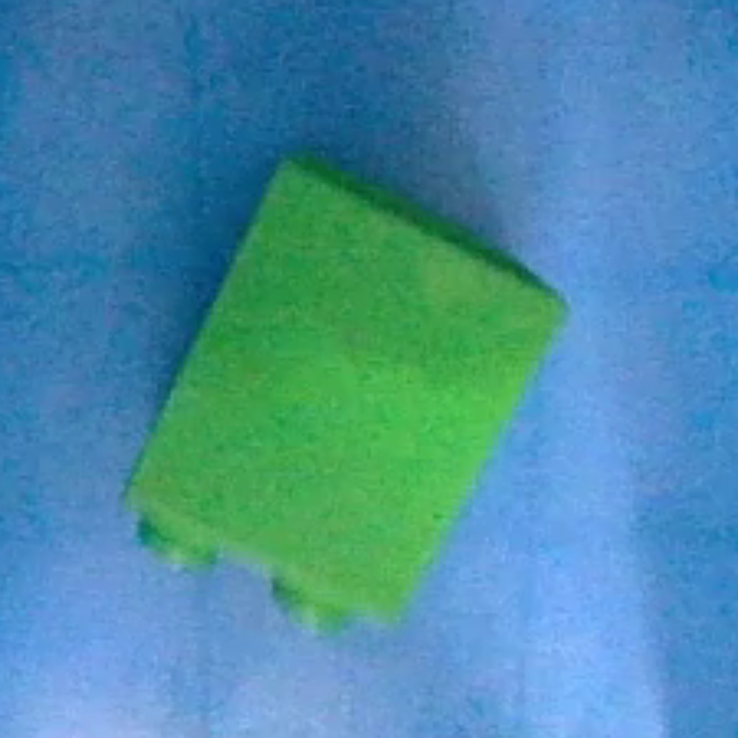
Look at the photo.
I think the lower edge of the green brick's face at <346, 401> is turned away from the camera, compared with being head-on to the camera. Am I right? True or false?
true

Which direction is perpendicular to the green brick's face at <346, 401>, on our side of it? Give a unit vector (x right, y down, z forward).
x=0.03, y=0.16, z=-0.99

